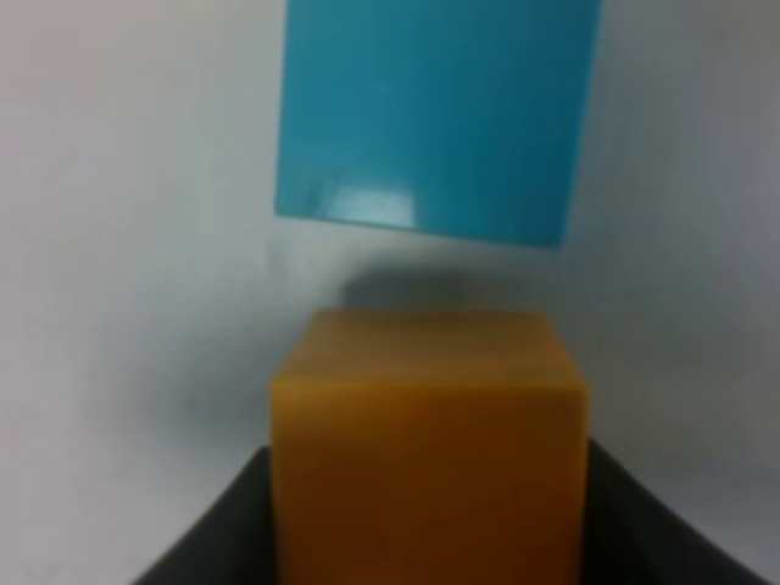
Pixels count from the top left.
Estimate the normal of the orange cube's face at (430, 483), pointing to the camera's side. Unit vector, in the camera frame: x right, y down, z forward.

x=-0.02, y=0.26, z=-0.97

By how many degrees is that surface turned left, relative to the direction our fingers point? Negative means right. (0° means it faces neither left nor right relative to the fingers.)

3

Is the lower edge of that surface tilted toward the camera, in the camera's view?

no

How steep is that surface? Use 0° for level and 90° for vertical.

9 degrees

